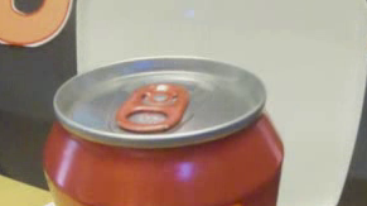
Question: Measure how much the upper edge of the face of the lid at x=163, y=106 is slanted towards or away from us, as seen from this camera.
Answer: away from us by 59 deg

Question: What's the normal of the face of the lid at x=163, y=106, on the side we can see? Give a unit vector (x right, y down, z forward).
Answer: [-0.04, -0.86, -0.51]

